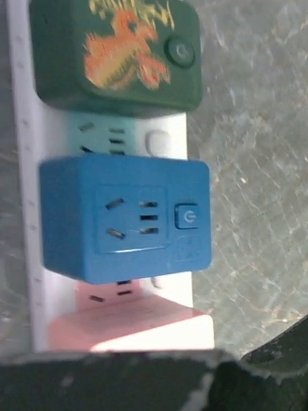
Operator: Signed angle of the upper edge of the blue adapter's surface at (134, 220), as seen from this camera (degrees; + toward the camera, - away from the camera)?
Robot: 3
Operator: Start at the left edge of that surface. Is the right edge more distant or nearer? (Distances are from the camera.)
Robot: more distant
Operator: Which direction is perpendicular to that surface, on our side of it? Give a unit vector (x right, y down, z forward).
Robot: (0.39, 0.02, -0.92)
